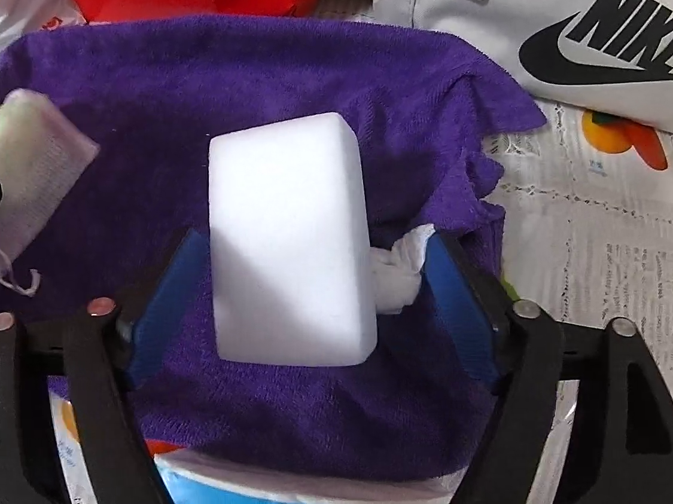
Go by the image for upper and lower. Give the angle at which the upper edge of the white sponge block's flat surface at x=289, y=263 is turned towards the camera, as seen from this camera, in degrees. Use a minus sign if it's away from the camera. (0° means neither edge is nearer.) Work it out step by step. Normal (right, down, forward): [-0.22, 0.06, -0.97]
Result: 5
